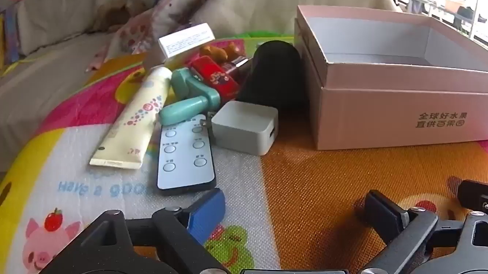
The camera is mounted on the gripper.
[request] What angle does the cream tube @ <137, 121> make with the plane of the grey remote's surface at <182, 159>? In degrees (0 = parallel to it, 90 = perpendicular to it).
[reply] 8°.
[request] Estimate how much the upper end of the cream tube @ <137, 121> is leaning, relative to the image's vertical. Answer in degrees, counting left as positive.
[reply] -27
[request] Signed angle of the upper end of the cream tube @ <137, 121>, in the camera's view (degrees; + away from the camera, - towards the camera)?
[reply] 41
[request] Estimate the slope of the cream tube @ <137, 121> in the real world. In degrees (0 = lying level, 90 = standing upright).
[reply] 8°.
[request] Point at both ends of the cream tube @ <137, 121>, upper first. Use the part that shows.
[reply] <166, 68> and <112, 177>
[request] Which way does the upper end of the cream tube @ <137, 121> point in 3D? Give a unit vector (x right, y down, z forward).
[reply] (0.10, -0.72, 0.68)
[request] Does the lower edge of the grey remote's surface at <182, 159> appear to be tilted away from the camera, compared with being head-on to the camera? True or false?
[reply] False.
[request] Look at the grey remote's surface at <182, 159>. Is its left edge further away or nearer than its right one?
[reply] Further away.
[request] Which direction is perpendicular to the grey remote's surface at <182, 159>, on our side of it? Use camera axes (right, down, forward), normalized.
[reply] (-0.07, -0.79, -0.61)
